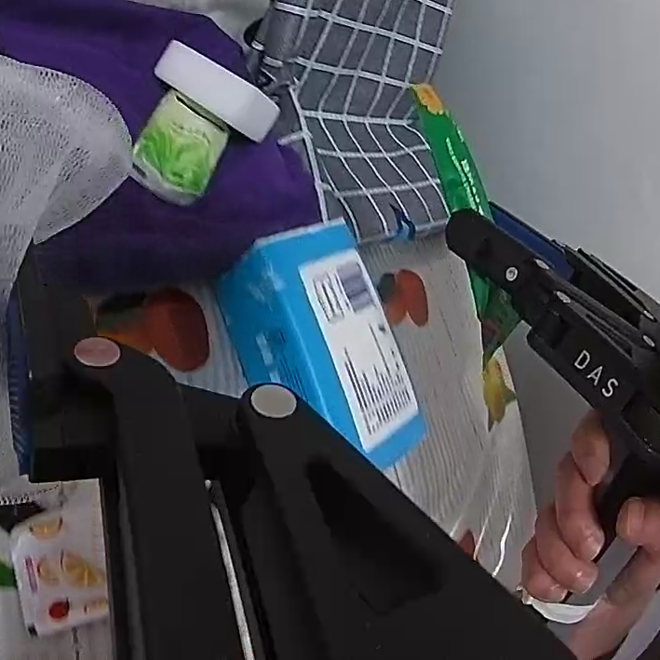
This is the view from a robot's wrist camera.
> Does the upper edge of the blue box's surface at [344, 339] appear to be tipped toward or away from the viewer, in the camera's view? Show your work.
Normal (right, down, forward): (0.68, -0.33, -0.66)
Result: Away from the viewer
